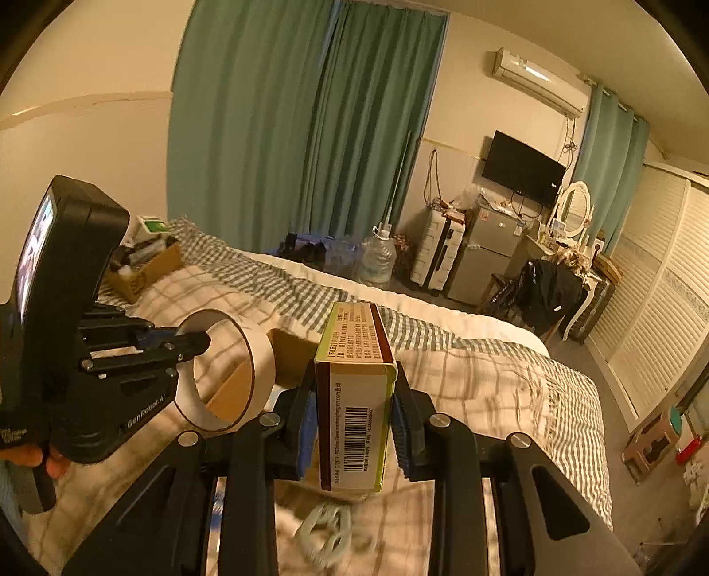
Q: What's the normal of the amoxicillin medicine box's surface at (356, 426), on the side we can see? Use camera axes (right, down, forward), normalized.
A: x=0.00, y=0.09, z=-1.00
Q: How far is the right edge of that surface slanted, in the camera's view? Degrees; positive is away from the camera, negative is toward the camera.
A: 0
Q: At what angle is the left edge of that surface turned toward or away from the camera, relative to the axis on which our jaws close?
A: 0°
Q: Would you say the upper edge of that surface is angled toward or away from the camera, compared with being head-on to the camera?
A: Toward the camera
